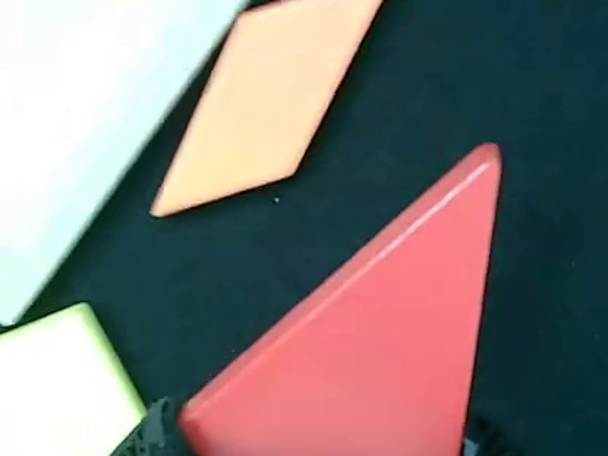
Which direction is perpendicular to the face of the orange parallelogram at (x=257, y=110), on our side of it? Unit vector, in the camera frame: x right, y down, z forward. [0.13, 0.24, -0.96]
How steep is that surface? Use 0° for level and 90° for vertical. 4°.
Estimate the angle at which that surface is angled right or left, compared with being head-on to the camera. 4° right.
